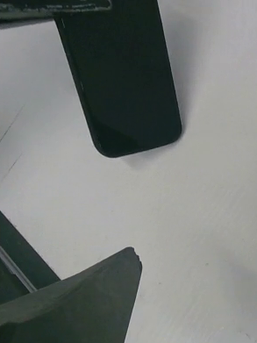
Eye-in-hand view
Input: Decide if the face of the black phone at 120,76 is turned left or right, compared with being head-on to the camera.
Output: Right
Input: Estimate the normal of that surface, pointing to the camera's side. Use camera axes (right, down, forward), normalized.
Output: [0.17, 0.29, -0.94]
